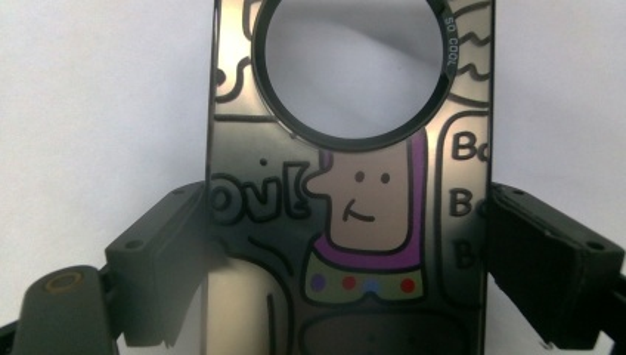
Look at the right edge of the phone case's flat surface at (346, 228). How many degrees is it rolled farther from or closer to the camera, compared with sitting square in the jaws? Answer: 1 degree closer
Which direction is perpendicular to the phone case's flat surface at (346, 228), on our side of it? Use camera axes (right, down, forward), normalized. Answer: (0.00, 0.01, -1.00)
